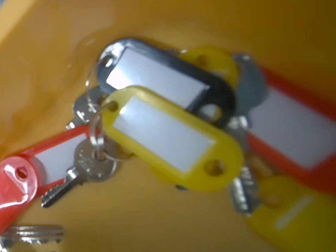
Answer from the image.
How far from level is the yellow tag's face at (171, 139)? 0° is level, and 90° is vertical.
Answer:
2 deg
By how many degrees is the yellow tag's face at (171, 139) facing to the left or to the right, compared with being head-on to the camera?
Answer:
15 deg to the right
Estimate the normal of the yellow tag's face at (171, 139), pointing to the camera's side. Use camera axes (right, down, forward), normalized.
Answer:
[0.25, -0.03, -0.97]
